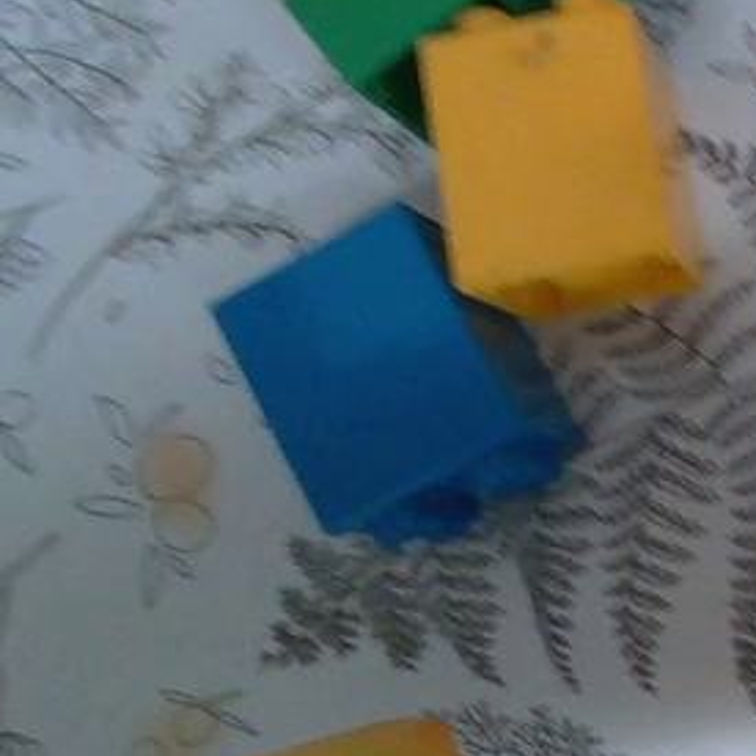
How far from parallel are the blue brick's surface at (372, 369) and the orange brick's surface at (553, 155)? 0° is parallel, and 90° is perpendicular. 1 degree
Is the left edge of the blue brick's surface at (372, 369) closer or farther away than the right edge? farther away
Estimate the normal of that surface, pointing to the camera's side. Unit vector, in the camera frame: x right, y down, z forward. x=-0.42, y=-0.09, z=-0.90
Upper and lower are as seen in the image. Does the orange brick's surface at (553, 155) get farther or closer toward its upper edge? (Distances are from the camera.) farther
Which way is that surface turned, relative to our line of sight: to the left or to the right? left
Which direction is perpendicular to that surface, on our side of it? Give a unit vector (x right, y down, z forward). x=-0.41, y=-0.09, z=-0.91
